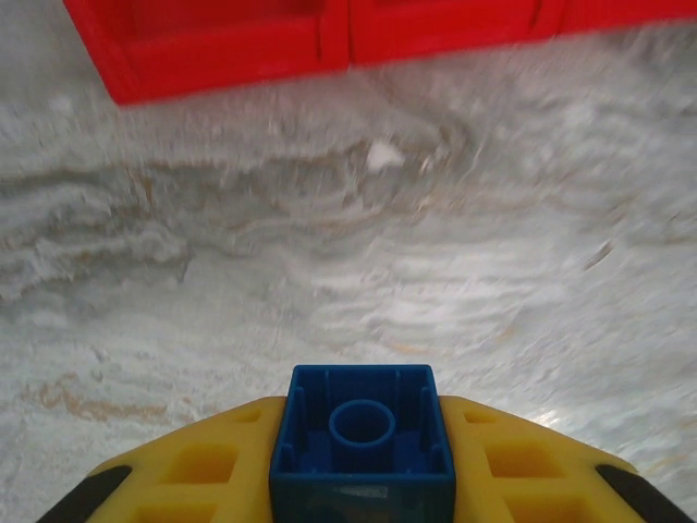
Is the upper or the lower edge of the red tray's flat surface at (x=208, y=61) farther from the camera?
The lower edge

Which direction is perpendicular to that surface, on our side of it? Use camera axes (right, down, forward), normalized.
x=0.27, y=0.67, z=-0.70

